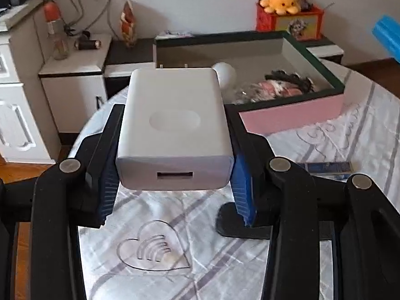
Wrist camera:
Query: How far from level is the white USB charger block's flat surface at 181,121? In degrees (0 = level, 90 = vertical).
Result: 8 degrees
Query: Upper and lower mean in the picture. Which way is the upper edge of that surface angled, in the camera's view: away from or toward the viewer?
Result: Away
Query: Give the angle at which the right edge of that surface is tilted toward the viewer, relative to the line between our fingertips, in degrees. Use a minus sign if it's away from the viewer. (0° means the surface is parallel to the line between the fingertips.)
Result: 1
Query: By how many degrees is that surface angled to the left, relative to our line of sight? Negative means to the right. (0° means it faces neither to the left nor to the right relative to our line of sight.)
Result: -2
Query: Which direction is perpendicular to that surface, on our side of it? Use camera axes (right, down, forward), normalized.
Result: x=0.07, y=-0.60, z=-0.80
